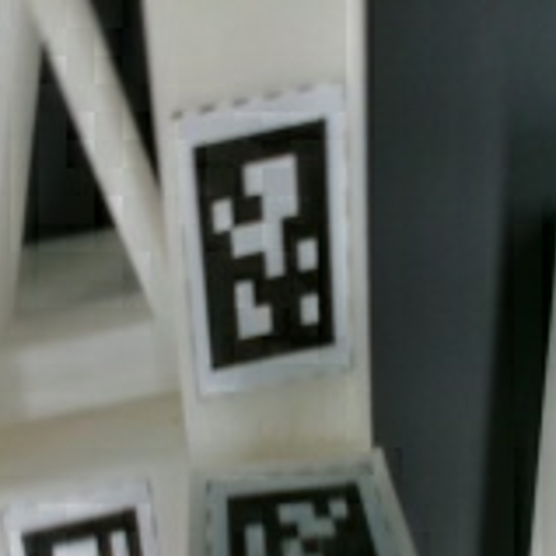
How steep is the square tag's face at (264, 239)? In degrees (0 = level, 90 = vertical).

2°

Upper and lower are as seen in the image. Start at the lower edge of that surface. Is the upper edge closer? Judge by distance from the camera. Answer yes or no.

Yes

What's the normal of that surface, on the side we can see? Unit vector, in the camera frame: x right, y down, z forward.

x=0.03, y=0.24, z=-0.97

